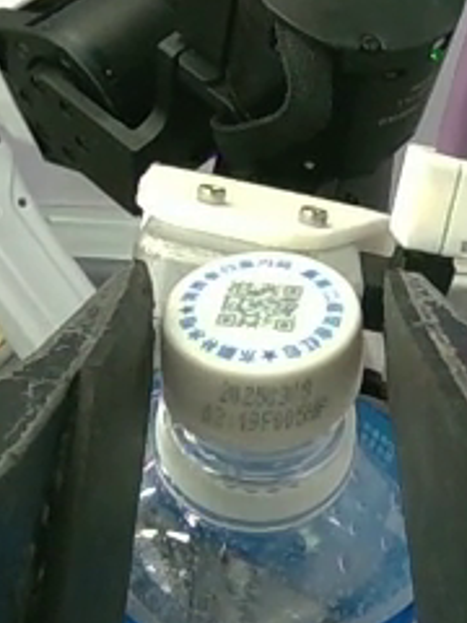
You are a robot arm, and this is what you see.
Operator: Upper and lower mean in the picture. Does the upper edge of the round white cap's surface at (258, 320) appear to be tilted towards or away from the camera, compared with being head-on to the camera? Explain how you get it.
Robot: Normal (right, down, forward): [-0.05, -0.70, -0.71]
Result: away
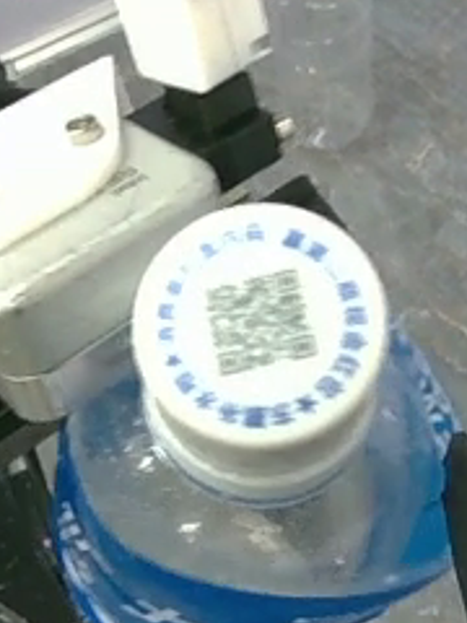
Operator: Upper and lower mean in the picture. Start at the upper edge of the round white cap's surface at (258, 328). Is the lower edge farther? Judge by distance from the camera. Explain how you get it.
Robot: Normal (right, down, forward): [-0.07, -0.35, -0.93]
Result: no
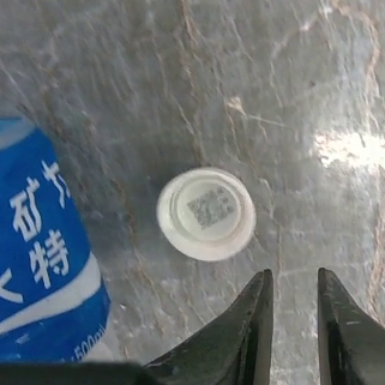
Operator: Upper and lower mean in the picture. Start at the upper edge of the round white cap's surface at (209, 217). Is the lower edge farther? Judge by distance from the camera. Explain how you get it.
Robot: Normal (right, down, forward): [-0.10, 0.39, -0.92]
Result: yes
